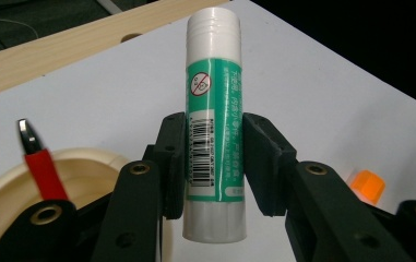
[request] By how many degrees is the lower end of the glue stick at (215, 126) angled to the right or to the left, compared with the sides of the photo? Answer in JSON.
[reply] {"direction": "none", "degrees": 0}
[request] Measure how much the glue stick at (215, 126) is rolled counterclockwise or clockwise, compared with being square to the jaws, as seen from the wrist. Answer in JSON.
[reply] {"direction": "none", "degrees": 0}
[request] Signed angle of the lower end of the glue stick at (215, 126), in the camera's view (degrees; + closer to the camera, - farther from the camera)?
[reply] 9
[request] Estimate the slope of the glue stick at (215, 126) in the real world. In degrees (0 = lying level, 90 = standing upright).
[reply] 28 degrees
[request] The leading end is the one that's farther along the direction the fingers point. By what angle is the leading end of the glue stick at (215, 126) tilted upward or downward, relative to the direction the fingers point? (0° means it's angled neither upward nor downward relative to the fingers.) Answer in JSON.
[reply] {"direction": "up", "degrees": 66}
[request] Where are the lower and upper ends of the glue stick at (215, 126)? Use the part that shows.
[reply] (216, 242) and (214, 7)
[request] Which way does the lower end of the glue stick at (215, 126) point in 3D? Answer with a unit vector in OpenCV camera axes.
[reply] [0.00, 0.99, -0.11]
